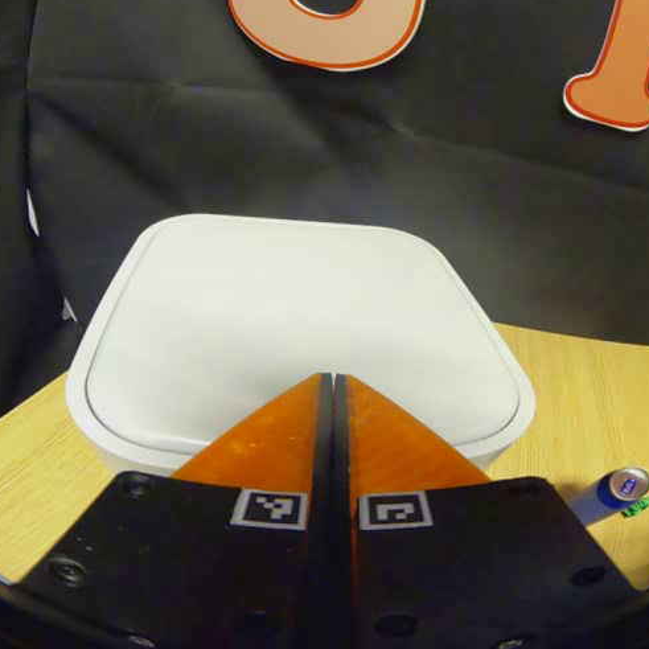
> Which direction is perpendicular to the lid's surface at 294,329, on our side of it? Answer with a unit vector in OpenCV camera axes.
[0.14, -0.72, -0.68]
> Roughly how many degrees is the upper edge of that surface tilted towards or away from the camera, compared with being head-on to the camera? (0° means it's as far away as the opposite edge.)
Away from the camera by 45°.
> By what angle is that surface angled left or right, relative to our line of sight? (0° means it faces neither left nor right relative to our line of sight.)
Right by 9°.
